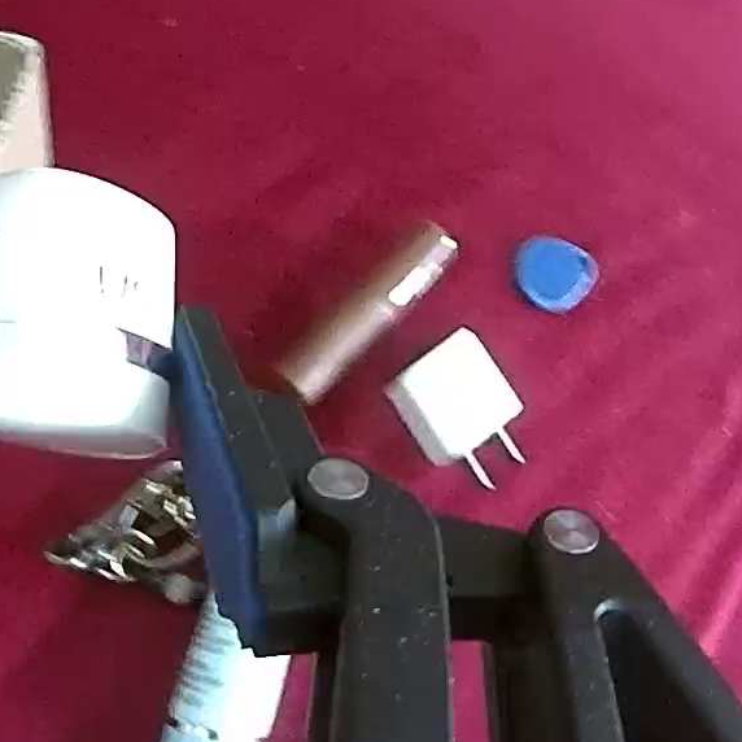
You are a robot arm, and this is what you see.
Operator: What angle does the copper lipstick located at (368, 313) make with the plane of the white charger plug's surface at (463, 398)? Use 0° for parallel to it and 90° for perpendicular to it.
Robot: 7°.
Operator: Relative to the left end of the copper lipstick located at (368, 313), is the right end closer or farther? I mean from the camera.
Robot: Farther.
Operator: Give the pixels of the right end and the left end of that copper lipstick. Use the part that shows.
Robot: (447, 233) and (286, 389)
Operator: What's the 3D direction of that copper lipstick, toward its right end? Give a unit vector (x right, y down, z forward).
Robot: [0.67, -0.65, 0.36]
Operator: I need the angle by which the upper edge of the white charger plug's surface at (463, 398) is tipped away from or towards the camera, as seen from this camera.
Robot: 4° away.
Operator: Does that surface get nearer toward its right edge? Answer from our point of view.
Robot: No.
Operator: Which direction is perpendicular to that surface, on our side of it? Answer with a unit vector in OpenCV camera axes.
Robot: [0.24, -0.09, -0.97]
